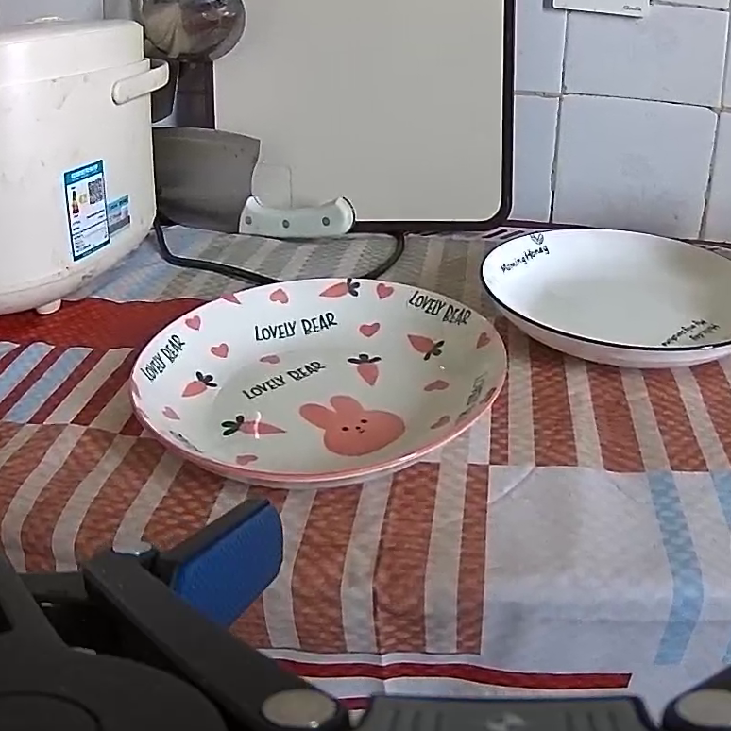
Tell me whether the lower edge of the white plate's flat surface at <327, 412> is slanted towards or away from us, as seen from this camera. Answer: Towards.
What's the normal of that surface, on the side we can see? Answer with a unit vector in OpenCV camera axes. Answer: [-0.05, -0.87, -0.50]
